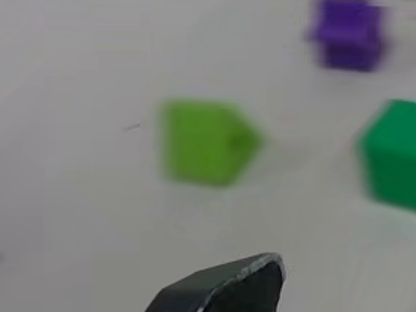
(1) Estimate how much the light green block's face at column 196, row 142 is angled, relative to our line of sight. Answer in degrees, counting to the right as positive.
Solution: -33
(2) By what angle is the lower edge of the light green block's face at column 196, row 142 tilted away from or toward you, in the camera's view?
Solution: 27 degrees away
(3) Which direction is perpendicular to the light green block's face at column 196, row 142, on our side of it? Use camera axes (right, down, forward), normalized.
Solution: x=-0.49, y=0.40, z=-0.77
